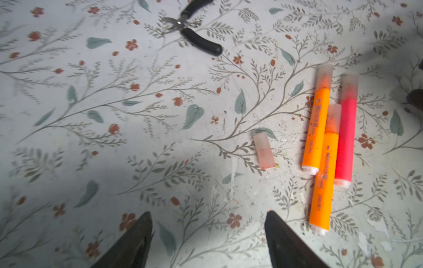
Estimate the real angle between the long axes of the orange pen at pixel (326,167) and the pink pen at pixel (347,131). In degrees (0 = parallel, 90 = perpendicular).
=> 2 degrees.
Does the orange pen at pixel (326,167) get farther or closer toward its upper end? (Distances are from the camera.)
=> Farther.
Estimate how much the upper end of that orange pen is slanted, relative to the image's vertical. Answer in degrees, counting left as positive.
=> -8
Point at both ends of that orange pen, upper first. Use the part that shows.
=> (335,104) and (317,233)
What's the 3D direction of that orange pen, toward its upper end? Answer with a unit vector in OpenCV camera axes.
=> x=0.35, y=-0.89, z=0.28
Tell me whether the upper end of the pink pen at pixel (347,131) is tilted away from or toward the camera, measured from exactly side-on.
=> Away.
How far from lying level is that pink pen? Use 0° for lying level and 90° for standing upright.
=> 2 degrees.
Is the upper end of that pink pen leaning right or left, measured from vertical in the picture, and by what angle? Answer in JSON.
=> {"direction": "right", "degrees": 4}
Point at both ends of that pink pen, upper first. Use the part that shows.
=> (351,74) and (343,187)
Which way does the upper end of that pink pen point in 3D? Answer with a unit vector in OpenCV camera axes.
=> x=0.33, y=-0.89, z=0.30
